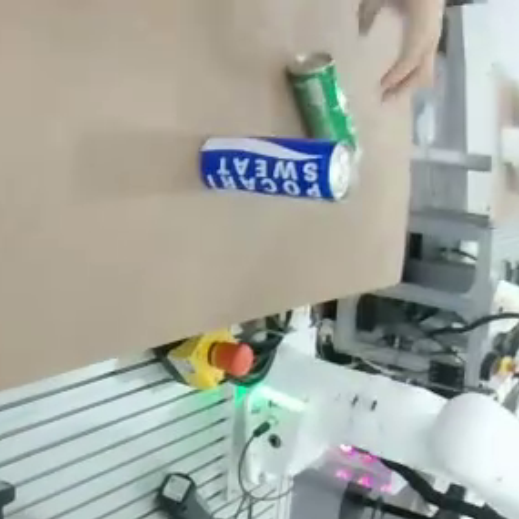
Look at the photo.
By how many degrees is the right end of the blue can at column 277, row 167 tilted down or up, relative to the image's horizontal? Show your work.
Ends: right column 354, row 173; left column 201, row 163
Result: 4° down
